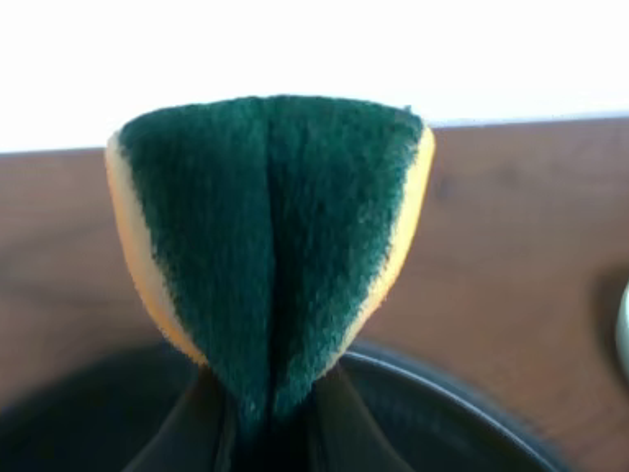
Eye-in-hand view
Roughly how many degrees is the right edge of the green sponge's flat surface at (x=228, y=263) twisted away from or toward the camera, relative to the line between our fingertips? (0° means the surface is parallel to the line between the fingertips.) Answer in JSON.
{"direction": "none", "degrees": 0}
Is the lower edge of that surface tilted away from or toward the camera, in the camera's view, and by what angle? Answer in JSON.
{"direction": "toward", "degrees": 3}
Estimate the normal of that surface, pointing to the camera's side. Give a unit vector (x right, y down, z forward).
[0.09, -0.11, -0.99]
